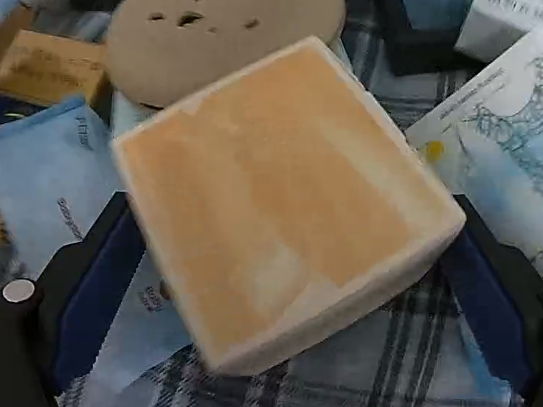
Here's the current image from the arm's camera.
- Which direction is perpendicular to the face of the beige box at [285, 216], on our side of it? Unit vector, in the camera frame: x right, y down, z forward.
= x=-0.12, y=-0.33, z=-0.94
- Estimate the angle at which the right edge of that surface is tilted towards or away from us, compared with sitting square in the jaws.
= towards us by 6°
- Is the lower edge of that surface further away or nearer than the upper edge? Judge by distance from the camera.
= nearer
